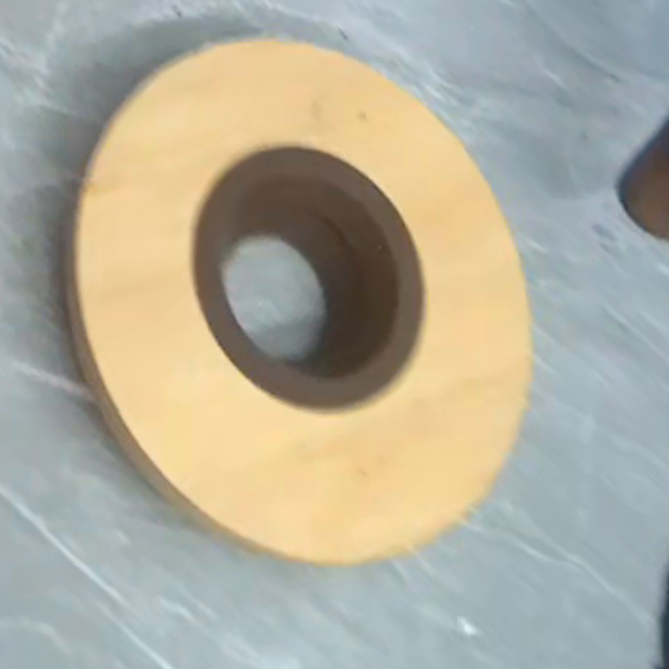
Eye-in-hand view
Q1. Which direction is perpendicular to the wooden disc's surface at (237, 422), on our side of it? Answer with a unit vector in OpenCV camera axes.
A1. x=0.41, y=-0.24, z=-0.88

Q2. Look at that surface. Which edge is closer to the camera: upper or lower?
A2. The lower edge

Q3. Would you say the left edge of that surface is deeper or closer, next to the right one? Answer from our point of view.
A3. Closer

